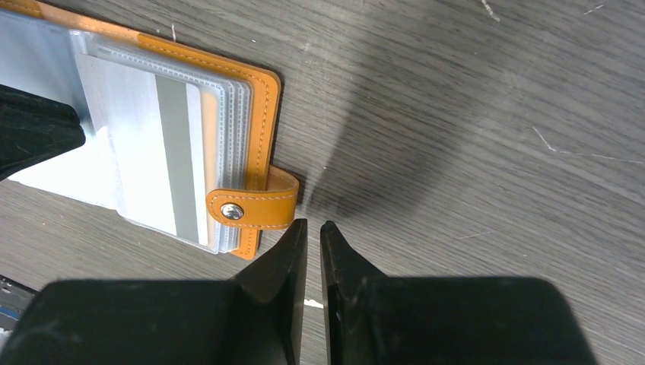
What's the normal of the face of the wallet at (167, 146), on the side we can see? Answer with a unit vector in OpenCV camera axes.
x=-0.24, y=0.52, z=-0.82

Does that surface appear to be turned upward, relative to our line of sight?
no

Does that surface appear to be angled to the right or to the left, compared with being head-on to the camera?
to the left

